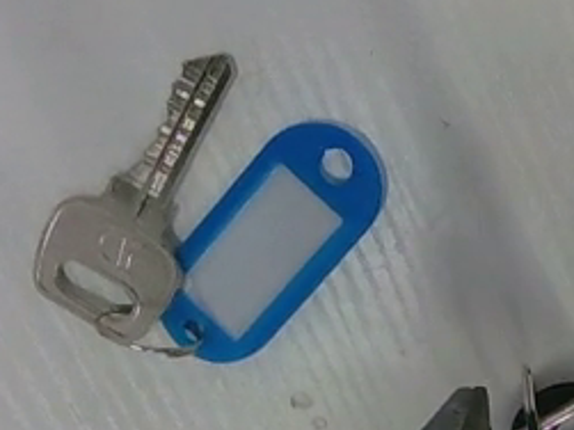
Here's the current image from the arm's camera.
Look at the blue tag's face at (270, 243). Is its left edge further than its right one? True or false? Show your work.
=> Normal (right, down, forward): [-0.27, 0.17, -0.95]
Result: true
